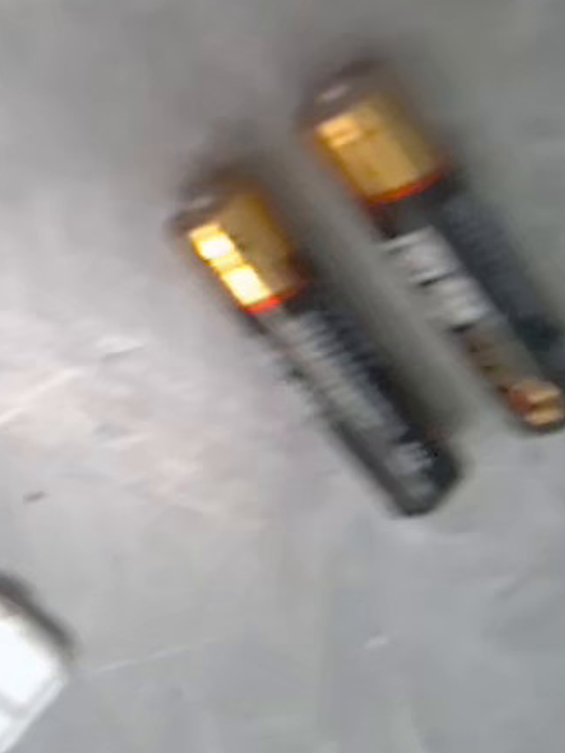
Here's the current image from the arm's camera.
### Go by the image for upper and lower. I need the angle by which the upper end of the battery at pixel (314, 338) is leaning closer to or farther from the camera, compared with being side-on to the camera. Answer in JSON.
{"direction": "closer", "degrees": 25}

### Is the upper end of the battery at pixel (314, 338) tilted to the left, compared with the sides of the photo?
yes

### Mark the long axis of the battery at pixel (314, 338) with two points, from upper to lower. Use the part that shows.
(197, 183) and (439, 504)

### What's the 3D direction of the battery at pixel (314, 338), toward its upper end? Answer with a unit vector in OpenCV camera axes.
[-0.56, -0.72, -0.41]

